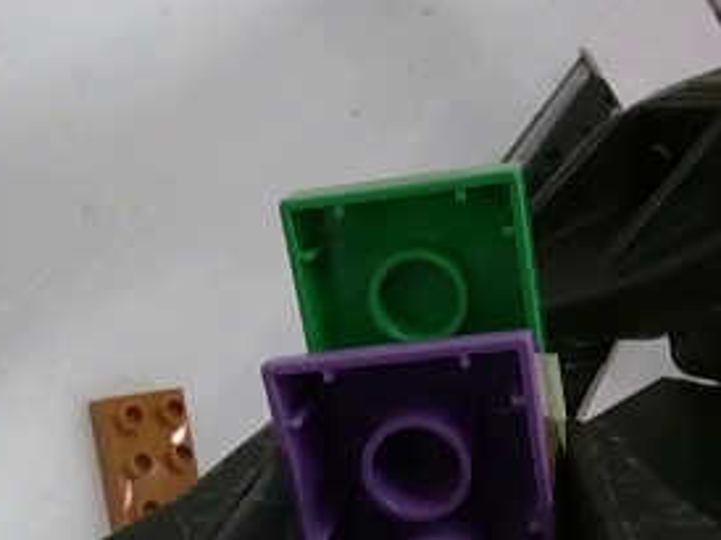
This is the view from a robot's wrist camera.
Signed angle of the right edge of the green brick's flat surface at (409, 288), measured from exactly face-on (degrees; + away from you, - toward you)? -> -8
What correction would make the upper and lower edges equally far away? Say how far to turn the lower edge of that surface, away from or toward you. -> turn it 14° toward me
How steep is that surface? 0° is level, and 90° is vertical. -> 60°
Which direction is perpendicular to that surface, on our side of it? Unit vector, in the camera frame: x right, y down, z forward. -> (-0.17, 0.22, -0.96)
